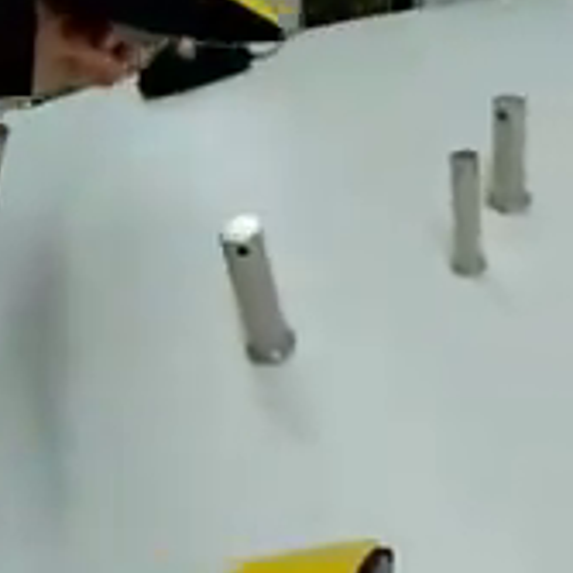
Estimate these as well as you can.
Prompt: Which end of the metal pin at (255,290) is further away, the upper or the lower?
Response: lower

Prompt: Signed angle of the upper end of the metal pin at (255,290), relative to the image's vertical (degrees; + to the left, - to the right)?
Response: 15

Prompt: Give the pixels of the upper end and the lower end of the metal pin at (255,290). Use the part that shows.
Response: (237,217) and (276,362)

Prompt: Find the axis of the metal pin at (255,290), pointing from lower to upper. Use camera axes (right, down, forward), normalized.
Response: [-0.20, -0.80, -0.56]

